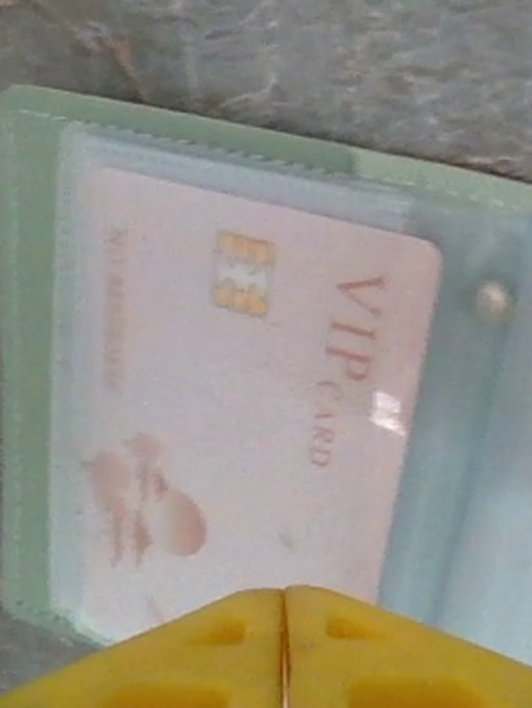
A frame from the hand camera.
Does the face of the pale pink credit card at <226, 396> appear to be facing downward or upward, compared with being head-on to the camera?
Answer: down
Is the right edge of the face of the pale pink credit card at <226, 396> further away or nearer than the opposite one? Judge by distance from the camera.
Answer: nearer
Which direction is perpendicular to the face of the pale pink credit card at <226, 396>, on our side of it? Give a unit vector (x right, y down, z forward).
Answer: [-0.48, 0.30, -0.82]
